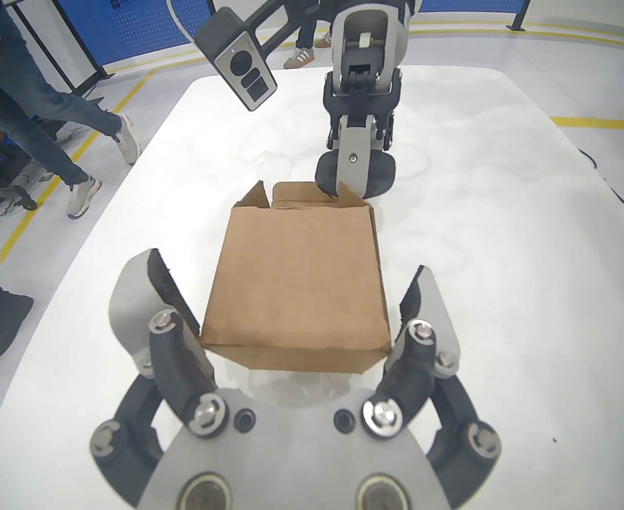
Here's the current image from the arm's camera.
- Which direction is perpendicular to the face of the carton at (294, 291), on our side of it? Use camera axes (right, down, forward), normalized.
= [-0.01, -0.51, -0.86]
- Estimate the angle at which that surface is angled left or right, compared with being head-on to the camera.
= Left by 5 deg.
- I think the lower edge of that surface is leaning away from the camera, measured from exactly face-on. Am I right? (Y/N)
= N
